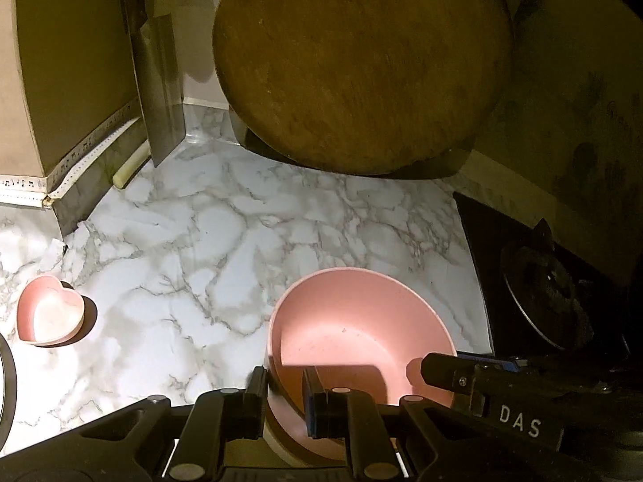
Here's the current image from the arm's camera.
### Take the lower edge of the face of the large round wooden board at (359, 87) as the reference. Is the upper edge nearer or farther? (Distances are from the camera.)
Nearer

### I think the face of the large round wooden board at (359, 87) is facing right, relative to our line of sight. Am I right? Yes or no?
Yes

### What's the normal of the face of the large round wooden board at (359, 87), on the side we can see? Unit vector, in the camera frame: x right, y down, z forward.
(0.15, 0.76, -0.63)

